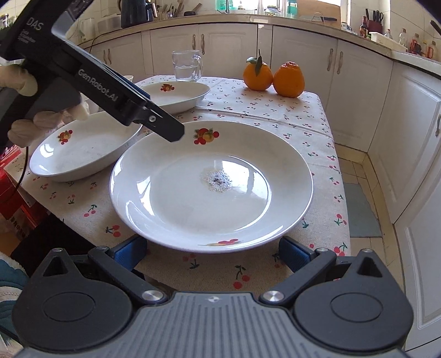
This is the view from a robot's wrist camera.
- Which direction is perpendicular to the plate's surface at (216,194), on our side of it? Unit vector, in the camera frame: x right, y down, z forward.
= [-0.02, -0.77, -0.64]
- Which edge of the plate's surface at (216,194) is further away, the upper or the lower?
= The upper edge
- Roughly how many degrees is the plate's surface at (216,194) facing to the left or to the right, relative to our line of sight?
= 2° to the left
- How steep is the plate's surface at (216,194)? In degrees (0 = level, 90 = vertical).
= 3°
